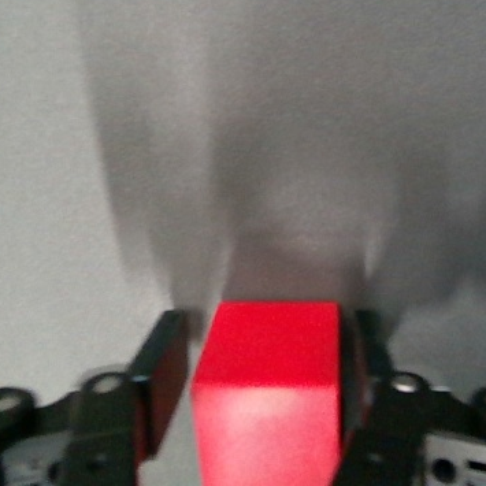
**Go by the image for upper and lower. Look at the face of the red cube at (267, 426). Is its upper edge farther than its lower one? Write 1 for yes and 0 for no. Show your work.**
Normal (right, down, forward): x=-0.14, y=0.37, z=-0.92
Result: 0

